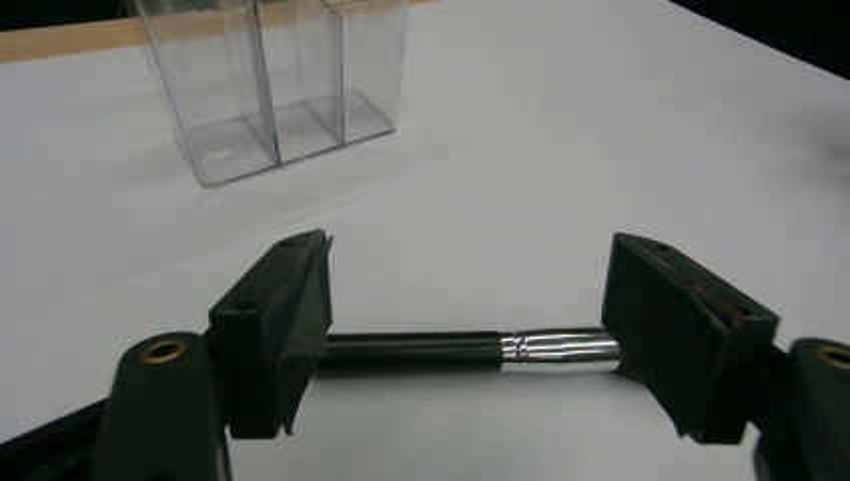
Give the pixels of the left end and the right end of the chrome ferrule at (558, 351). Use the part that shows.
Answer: (501, 353) and (619, 349)
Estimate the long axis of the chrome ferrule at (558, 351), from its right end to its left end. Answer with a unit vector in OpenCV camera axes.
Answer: x=-0.99, y=0.00, z=-0.12
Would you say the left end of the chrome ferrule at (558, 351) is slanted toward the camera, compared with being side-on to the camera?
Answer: yes
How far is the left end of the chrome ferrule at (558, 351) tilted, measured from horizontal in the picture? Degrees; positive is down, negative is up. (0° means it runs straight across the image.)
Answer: 2
